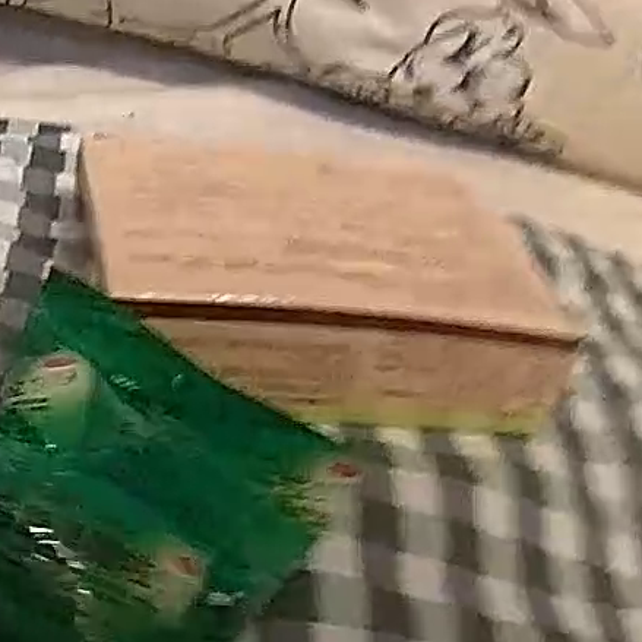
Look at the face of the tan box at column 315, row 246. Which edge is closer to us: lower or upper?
lower

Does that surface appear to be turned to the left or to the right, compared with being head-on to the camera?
right

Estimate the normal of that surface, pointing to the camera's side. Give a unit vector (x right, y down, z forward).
x=0.25, y=-0.78, z=-0.58

